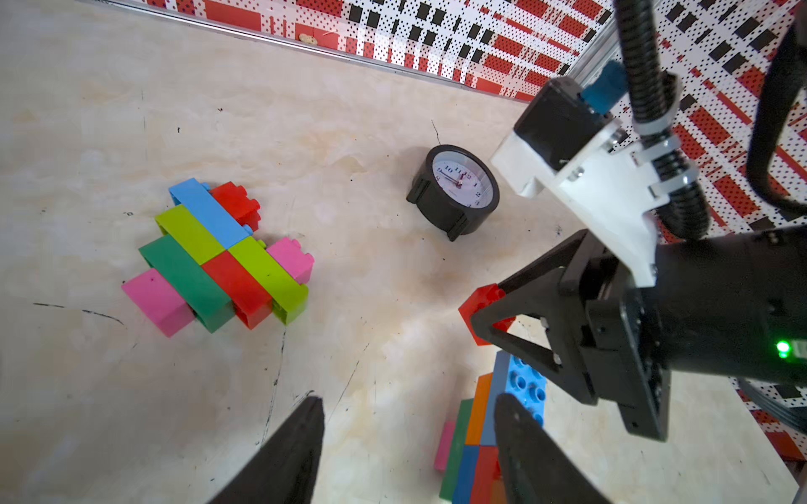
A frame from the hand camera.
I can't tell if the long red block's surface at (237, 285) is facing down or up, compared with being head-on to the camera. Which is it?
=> up
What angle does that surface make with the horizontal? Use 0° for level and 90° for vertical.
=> 0°
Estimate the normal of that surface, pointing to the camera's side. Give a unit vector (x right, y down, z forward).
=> x=0.37, y=-0.48, z=-0.80
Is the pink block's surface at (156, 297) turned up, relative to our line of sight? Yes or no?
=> yes
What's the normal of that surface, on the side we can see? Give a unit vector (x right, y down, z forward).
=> x=0.37, y=-0.47, z=-0.80
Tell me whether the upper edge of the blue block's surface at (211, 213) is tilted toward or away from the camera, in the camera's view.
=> away
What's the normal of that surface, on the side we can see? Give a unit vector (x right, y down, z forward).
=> x=0.36, y=-0.48, z=-0.80
